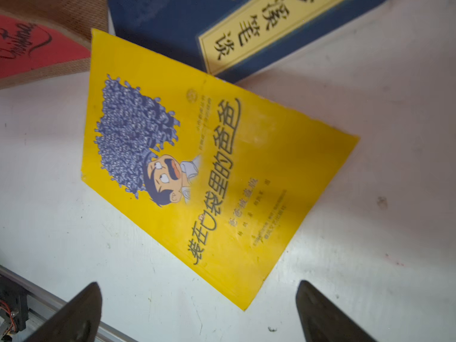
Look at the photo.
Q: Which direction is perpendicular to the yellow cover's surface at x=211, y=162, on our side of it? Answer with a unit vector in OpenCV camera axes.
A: x=-0.30, y=0.19, z=-0.94
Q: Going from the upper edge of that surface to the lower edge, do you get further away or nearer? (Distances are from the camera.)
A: Further away
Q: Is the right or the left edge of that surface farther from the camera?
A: Left
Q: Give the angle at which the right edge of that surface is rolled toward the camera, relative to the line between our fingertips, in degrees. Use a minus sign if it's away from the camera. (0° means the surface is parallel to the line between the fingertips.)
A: 25
